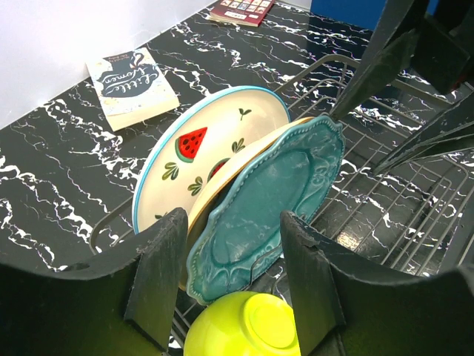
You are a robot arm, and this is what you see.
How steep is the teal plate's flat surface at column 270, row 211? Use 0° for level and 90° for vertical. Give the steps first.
Normal (right, down, forward): (0.58, 0.53, -0.62)
Up: (-0.06, -0.58, -0.81)
Result: 81°
